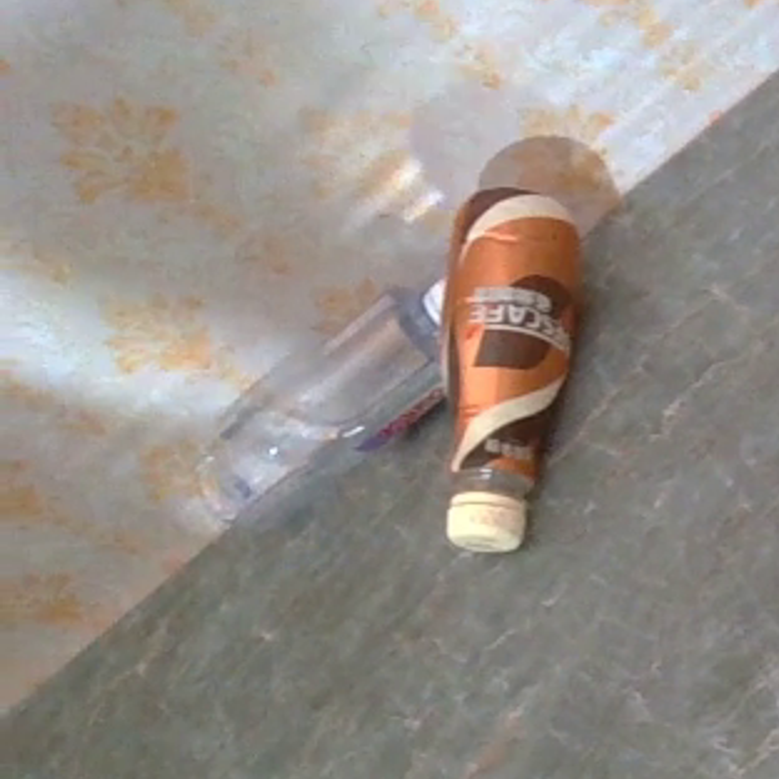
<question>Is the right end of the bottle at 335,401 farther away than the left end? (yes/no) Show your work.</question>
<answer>Ends: right 457,299; left 206,511
Axis, left to right (right, down, forward): (0.66, -0.59, -0.48)
Result: No</answer>
